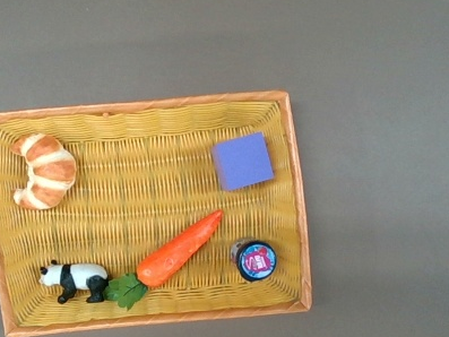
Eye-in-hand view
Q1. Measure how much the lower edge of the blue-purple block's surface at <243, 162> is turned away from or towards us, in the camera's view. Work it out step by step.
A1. Normal (right, down, forward): [0.10, -0.10, -0.99]
Result: Towards by 7 degrees.

